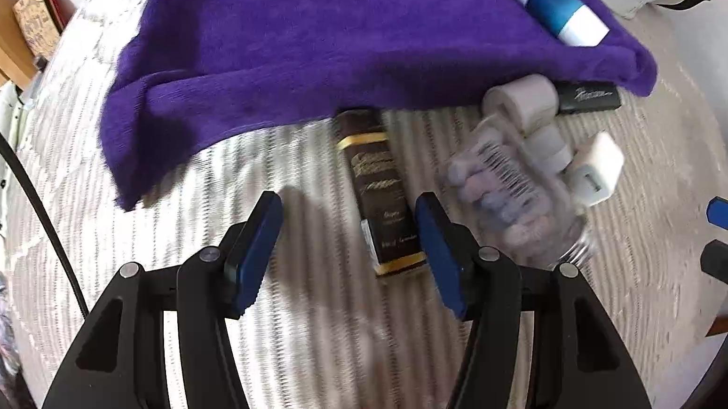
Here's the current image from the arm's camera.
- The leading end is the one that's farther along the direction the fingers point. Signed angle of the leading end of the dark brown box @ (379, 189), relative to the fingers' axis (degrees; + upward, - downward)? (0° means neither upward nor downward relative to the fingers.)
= 44
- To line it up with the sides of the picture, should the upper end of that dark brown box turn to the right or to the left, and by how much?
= Turn it 16 degrees to the right.
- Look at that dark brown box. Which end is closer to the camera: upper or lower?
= The lower end.
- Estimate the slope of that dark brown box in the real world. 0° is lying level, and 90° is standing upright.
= 4 degrees.
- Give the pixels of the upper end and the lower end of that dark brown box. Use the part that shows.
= (355, 107) and (402, 271)
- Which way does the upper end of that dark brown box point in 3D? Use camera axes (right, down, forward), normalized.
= x=-0.25, y=-0.94, z=0.23
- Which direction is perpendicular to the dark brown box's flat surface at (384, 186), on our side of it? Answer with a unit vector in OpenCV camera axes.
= x=0.10, y=-0.25, z=-0.96
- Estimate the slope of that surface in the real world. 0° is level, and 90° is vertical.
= 6 degrees.
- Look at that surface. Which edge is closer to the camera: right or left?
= The left edge.
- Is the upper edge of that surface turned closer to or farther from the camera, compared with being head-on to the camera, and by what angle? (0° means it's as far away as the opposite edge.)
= 18 degrees farther from the camera.
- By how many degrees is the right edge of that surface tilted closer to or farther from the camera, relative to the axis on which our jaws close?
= 2 degrees farther from the camera.
